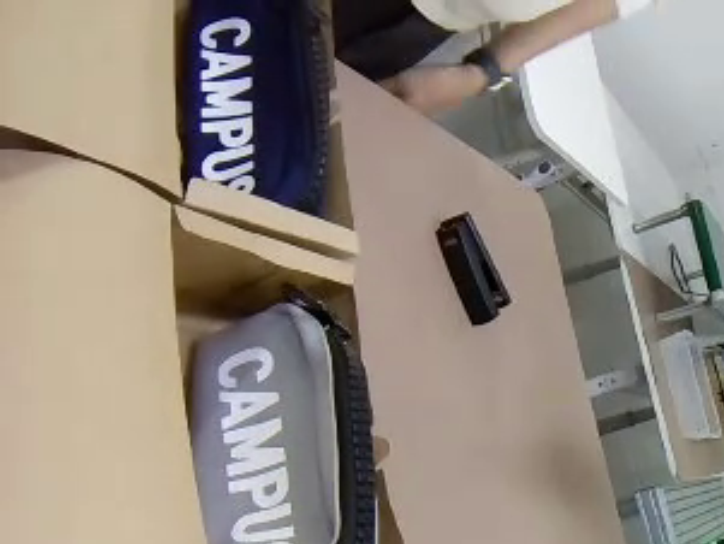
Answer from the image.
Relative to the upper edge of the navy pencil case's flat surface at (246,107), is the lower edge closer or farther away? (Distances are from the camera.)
closer

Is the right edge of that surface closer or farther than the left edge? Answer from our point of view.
farther

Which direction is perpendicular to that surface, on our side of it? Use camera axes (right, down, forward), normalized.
[0.79, -0.27, -0.55]

